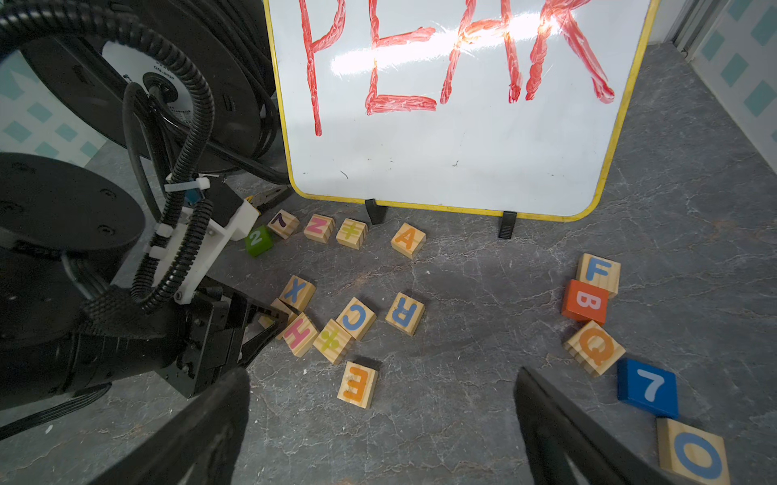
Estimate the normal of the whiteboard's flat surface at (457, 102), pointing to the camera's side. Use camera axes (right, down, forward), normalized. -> (-0.28, 0.40, -0.87)
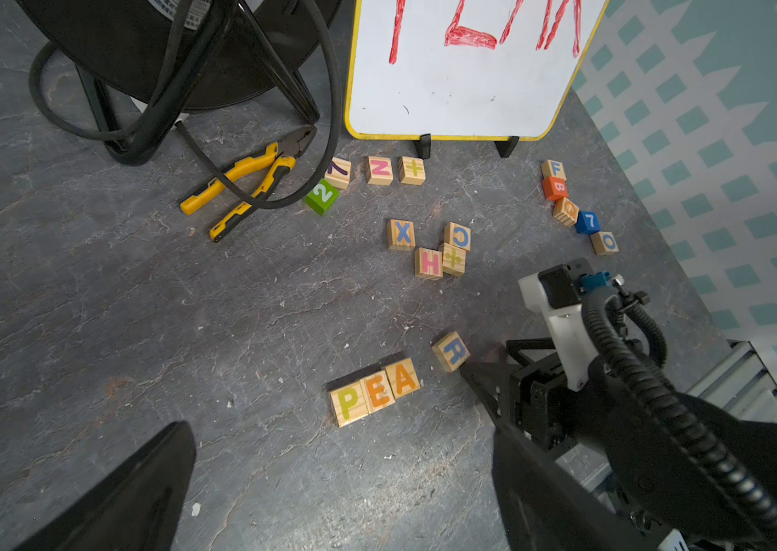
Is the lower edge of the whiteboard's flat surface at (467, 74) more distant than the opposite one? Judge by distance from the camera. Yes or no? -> Yes
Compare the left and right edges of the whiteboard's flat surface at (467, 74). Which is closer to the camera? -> Left
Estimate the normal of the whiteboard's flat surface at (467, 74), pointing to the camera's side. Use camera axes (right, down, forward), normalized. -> (0.47, 0.59, -0.66)
